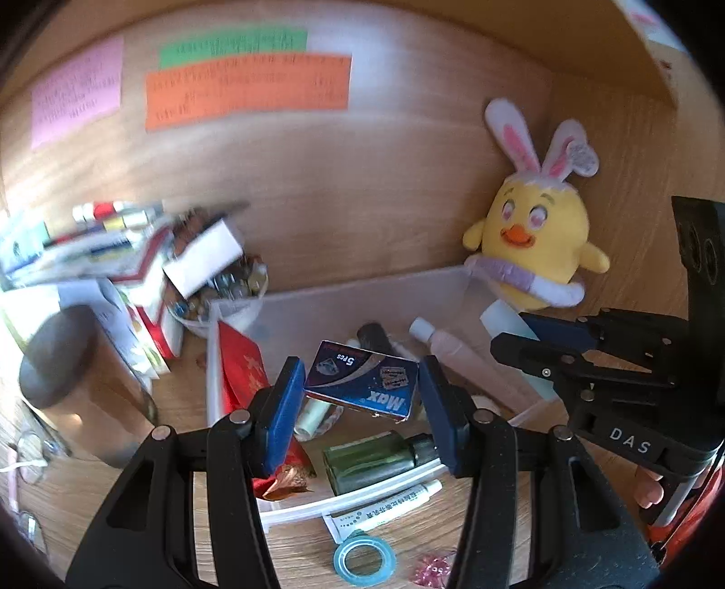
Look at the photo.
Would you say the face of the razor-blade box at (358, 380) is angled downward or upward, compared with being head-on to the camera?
up
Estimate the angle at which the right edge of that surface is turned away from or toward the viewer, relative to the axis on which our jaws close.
toward by 1 deg
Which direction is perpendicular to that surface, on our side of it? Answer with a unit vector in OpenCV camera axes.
[-0.01, -0.61, -0.79]
